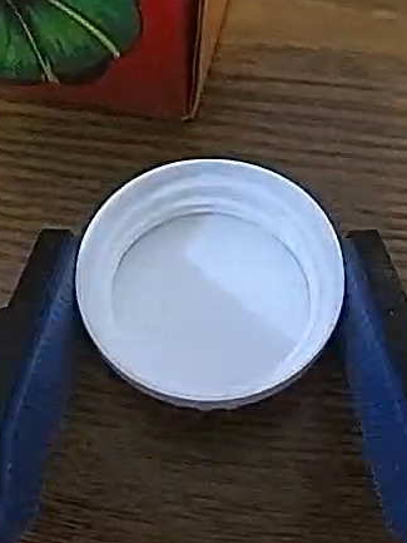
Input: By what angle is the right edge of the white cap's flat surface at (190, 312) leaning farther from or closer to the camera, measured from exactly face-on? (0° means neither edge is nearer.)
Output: closer by 4°
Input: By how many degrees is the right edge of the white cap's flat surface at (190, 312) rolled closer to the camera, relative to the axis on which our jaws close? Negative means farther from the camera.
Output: 2
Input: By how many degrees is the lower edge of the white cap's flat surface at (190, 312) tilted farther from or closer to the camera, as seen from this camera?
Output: closer by 19°
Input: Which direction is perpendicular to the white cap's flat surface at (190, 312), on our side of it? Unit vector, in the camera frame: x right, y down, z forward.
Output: (-0.05, -0.38, -0.92)
